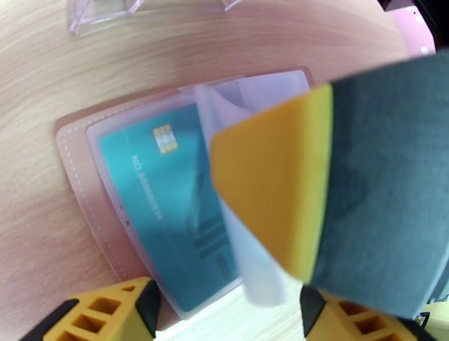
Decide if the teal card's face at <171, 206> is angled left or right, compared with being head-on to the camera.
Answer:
right
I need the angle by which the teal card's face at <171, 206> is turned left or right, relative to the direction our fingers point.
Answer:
right by 26°
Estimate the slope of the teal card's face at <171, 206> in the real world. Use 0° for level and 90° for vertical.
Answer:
5°
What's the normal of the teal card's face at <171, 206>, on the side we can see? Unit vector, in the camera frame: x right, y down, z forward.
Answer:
(0.40, 0.01, -0.92)
